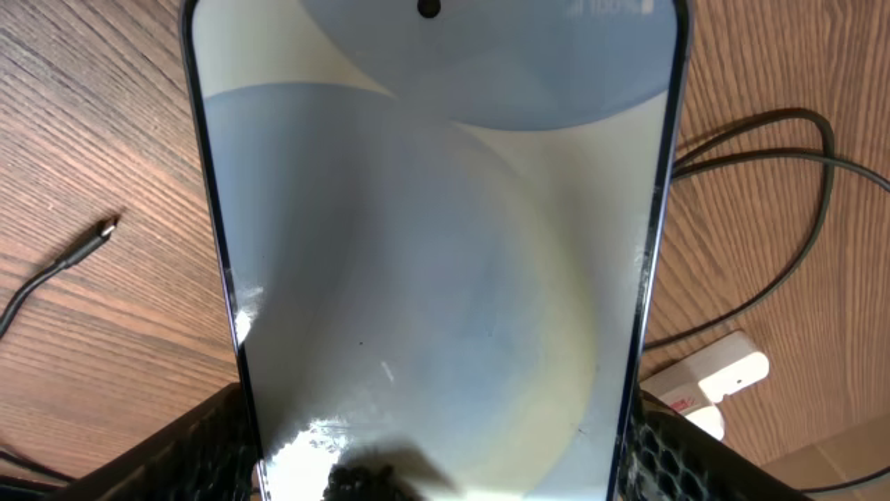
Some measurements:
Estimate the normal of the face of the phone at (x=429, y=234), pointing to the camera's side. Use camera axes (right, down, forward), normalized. [0.00, 0.36, -0.93]
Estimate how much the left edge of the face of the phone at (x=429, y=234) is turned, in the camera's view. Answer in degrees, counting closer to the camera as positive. -2
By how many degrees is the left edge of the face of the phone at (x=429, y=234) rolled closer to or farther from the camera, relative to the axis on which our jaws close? 0°
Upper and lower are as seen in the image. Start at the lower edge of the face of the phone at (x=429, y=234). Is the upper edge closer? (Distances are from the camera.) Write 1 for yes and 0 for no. 1
